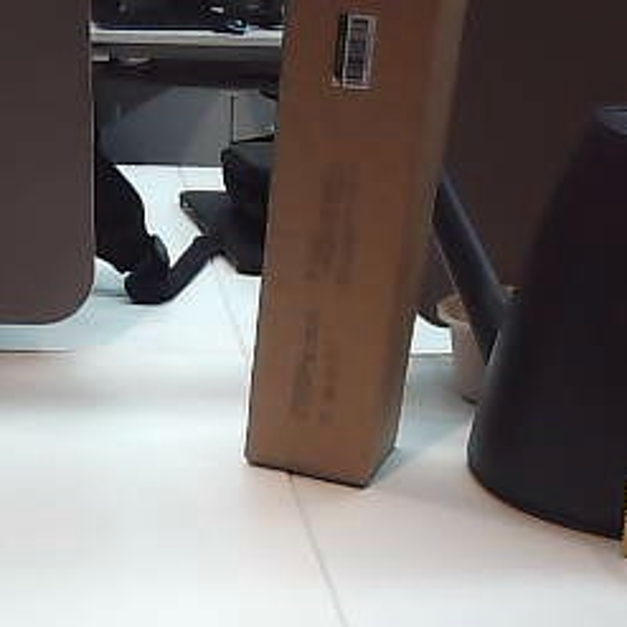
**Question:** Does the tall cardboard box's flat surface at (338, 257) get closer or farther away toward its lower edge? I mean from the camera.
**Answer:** Farther away

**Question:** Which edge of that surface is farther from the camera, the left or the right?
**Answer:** The left edge

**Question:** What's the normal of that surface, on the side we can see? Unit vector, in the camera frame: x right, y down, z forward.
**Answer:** [-0.25, 0.23, -0.94]

